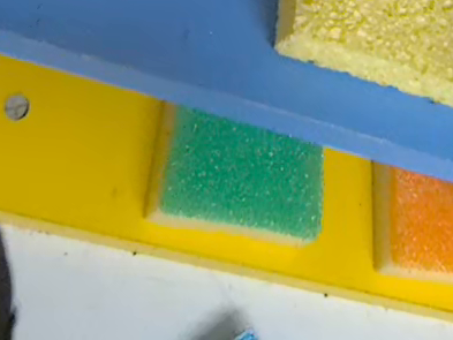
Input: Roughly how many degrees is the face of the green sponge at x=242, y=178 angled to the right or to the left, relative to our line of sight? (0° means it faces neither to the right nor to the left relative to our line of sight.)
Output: right by 21 deg
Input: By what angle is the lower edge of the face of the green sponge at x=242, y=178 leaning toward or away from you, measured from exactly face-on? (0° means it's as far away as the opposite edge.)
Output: toward by 14 deg
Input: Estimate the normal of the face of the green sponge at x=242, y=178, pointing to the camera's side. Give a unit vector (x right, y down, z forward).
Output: (0.33, -0.23, -0.92)
